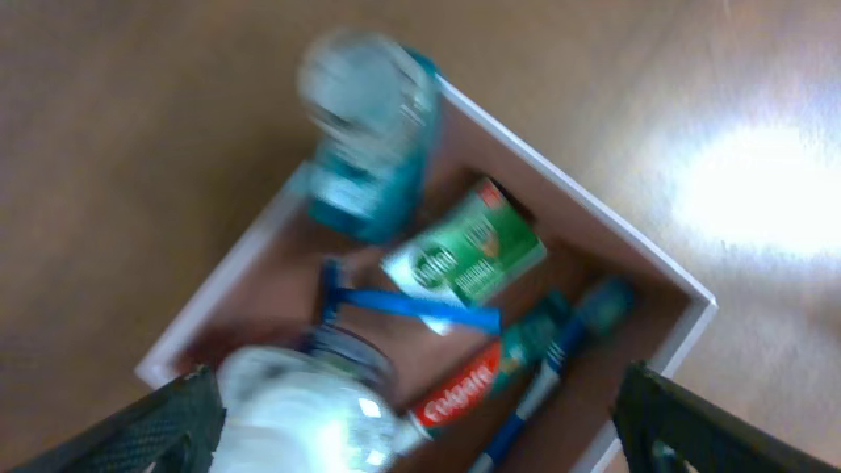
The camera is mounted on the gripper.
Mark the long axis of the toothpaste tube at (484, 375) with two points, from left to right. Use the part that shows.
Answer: (393, 447) and (571, 306)
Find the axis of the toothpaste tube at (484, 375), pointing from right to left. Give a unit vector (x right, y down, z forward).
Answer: [-0.81, 0.57, -0.15]
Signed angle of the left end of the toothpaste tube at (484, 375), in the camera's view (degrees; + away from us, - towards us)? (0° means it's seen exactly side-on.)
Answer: -5
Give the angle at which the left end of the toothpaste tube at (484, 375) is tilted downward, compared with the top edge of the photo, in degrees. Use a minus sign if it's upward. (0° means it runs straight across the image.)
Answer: 38
